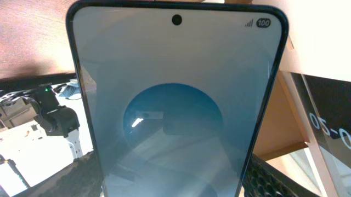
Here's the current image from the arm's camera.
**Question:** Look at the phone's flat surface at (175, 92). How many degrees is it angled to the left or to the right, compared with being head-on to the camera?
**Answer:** left by 1°

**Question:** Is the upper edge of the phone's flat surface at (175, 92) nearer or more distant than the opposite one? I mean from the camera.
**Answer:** nearer

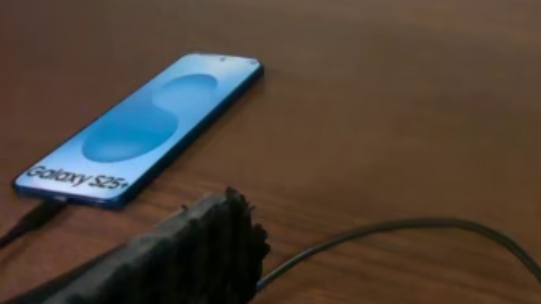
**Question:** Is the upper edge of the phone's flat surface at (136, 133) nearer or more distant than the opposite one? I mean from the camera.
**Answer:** more distant

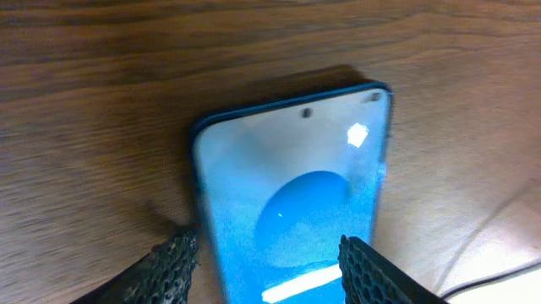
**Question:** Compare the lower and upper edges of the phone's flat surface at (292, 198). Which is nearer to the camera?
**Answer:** upper

